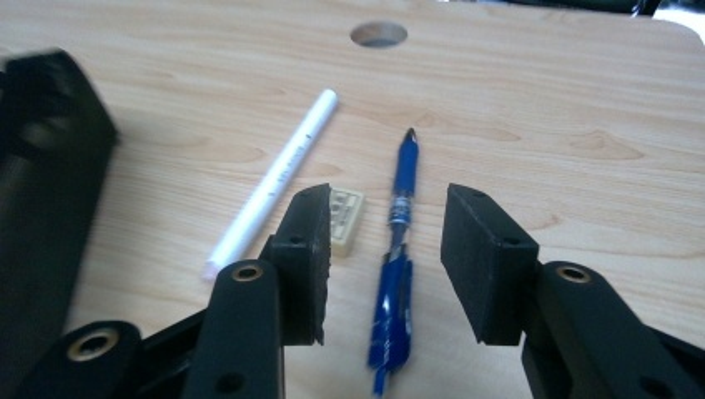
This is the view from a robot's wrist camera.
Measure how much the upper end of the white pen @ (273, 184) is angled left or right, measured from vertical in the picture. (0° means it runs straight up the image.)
33° right

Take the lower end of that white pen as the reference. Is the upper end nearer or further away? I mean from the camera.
Further away

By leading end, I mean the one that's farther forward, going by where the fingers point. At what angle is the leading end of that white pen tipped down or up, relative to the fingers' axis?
34° up

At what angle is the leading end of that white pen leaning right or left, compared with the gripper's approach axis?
24° right

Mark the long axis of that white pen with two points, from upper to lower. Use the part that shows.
(333, 92) and (211, 281)

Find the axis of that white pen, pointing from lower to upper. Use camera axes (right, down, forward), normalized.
(0.34, -0.74, 0.58)

